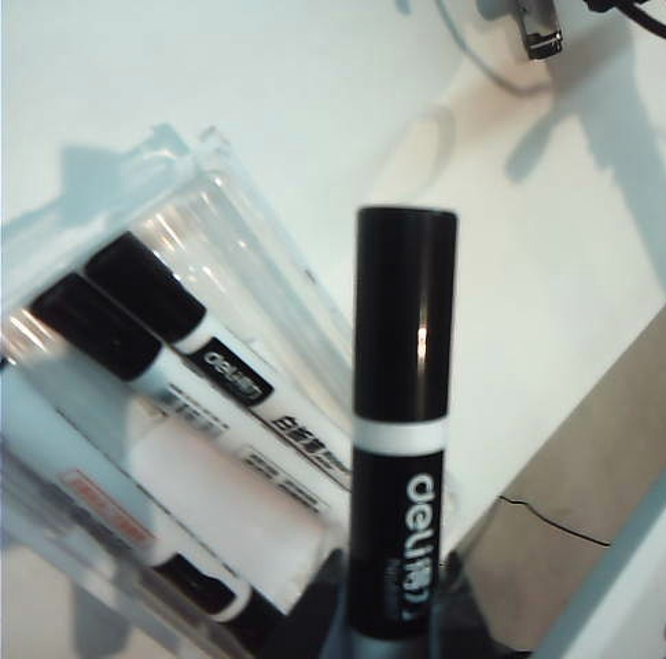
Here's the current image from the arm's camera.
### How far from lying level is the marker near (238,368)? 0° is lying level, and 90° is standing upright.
2°

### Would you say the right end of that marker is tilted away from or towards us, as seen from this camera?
Away

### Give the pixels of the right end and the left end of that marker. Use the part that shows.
(361,474) and (99,251)

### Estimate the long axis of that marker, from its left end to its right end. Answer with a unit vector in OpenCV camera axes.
x=0.59, y=0.63, z=0.51

